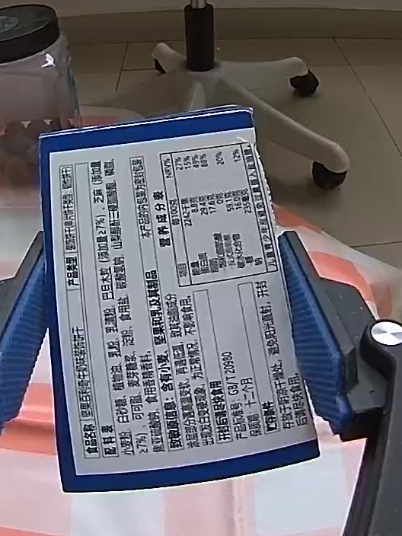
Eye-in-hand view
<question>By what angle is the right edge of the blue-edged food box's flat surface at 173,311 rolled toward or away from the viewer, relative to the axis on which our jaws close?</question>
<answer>0 deg</answer>
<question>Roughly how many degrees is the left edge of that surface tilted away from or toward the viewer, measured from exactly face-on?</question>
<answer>toward the viewer by 1 deg</answer>
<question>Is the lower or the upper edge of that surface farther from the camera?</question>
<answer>the upper edge</answer>
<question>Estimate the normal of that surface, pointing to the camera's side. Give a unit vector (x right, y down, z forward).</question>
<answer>x=0.07, y=-0.24, z=-0.97</answer>
